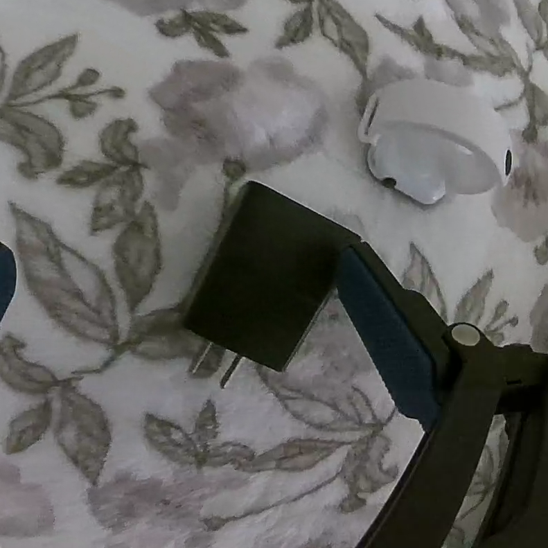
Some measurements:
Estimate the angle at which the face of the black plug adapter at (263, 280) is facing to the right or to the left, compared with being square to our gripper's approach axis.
6 deg to the left
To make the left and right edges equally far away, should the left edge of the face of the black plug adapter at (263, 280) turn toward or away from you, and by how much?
turn it 7 deg away from me
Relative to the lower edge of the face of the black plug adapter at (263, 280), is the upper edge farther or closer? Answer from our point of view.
closer
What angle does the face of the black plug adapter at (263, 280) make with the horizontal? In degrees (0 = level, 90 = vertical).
8 deg
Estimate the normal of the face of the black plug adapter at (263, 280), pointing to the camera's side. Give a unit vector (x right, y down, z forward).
x=0.15, y=0.14, z=-0.98
